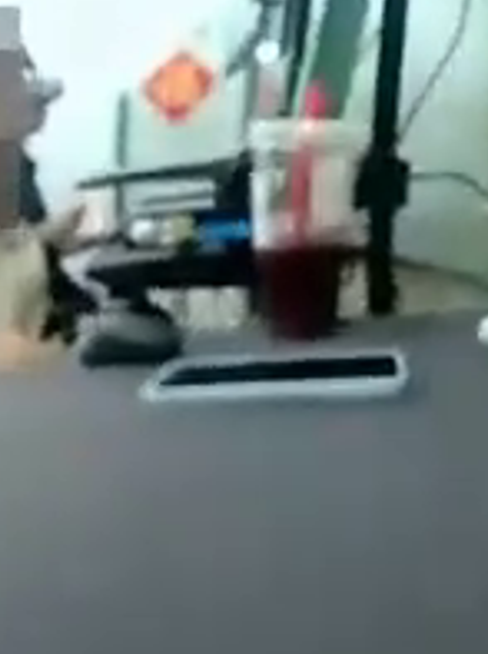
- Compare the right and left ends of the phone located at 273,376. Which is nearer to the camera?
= the right end
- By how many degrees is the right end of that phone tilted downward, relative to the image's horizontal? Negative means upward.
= -2
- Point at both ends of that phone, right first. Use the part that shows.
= 406,373 and 140,381
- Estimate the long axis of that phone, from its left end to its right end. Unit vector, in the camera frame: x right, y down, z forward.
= x=0.96, y=-0.03, z=-0.27
